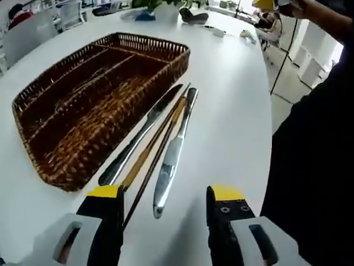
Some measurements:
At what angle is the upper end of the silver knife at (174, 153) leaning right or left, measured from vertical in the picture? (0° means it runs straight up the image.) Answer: 18° right
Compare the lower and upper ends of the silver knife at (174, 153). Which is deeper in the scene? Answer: the upper end
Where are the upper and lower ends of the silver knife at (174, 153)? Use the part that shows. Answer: (194, 88) and (151, 217)
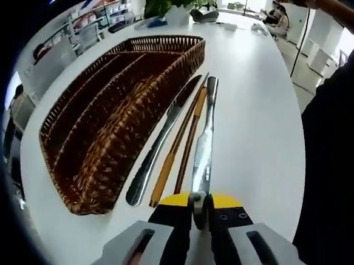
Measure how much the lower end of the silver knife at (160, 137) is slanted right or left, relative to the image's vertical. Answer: 26° left
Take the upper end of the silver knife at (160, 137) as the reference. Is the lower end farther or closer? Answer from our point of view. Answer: closer
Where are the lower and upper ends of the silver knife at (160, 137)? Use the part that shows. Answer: (131, 205) and (197, 73)
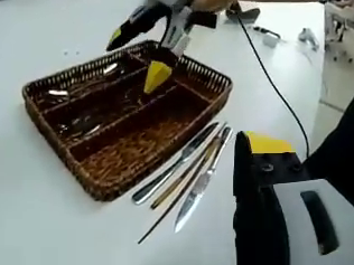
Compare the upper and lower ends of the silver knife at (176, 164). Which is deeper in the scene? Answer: the upper end
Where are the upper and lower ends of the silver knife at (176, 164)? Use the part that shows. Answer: (214, 120) and (134, 202)
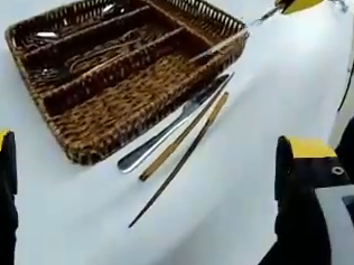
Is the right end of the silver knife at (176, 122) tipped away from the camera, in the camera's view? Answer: yes
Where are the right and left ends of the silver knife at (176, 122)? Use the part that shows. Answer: (227, 70) and (120, 170)
